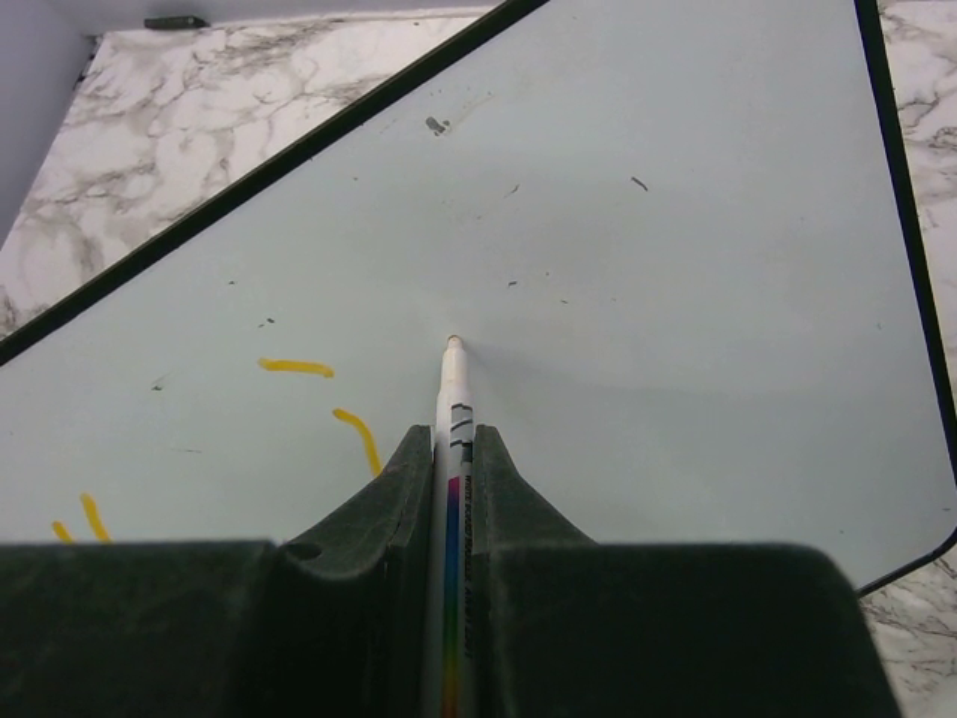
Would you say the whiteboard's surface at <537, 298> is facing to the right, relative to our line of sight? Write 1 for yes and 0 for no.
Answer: 1
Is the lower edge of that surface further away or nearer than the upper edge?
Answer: Further away
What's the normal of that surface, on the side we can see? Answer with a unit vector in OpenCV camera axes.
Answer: x=0.12, y=0.44, z=-0.89
